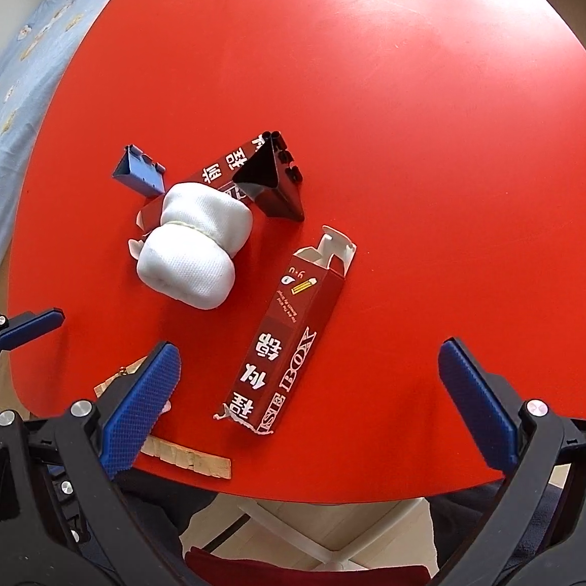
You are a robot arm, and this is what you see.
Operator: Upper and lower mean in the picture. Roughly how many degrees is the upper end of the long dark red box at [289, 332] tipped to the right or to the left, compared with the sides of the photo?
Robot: 26° right
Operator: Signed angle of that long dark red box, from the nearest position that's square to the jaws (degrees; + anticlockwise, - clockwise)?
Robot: -27
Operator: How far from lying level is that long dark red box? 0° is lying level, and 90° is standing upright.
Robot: 1°
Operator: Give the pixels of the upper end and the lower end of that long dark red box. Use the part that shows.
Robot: [337, 230] and [240, 432]
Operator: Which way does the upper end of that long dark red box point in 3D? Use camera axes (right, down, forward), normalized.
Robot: [0.43, -0.90, 0.00]
